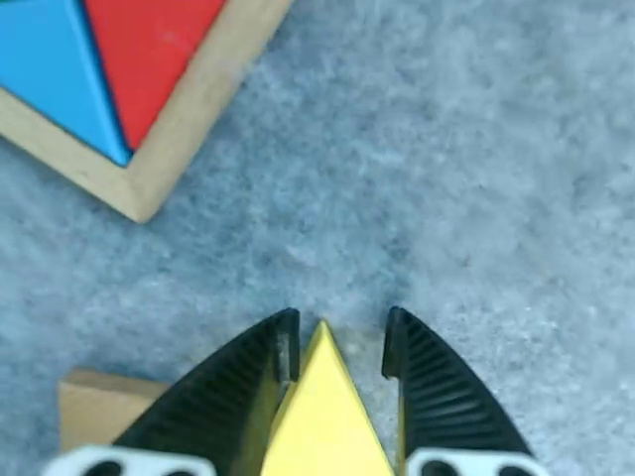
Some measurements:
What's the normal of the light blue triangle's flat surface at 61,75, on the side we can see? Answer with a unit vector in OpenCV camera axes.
x=-0.02, y=0.36, z=-0.93
